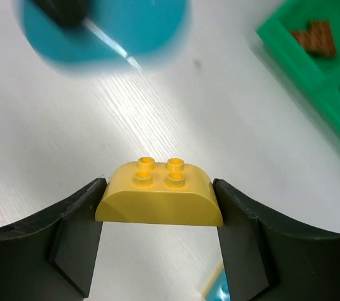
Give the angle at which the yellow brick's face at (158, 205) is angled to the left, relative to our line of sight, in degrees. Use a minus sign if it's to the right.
4
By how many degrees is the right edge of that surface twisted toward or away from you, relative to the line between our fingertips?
2° toward
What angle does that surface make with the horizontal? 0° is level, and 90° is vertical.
37°
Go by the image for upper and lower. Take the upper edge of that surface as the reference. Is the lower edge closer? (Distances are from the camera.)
no
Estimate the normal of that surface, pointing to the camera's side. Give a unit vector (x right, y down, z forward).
(-0.01, 0.39, -0.92)
